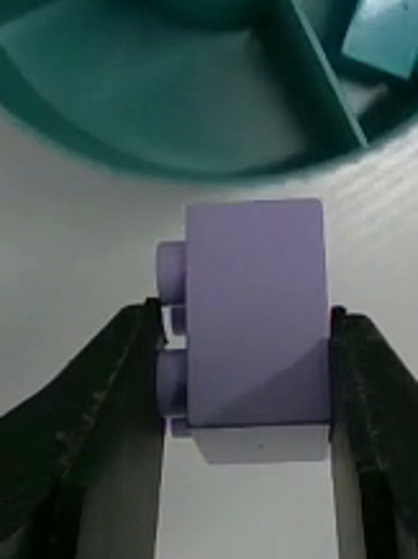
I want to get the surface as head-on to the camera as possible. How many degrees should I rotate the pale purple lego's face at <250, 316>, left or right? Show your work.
Normal (right, down, forward): (-0.07, -0.13, -0.99)
Result: Turn it right by 2°

